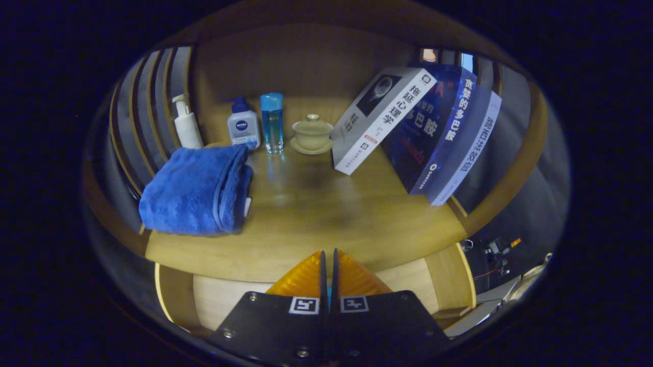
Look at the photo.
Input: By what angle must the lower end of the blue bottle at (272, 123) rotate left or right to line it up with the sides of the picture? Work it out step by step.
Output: Ends: lower (275, 153); upper (271, 92)
Result: Turn it 3° left.
